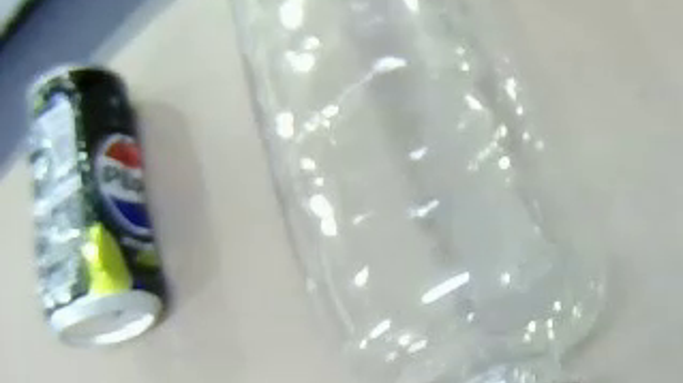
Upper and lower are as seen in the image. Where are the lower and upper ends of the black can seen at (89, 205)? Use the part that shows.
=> (108, 344) and (82, 64)
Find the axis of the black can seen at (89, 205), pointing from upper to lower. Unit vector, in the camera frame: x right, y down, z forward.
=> (0.23, 0.89, -0.40)
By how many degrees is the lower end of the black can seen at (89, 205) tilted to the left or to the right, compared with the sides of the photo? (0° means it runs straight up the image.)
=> 5° right
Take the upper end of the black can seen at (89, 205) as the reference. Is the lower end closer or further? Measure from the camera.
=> Closer
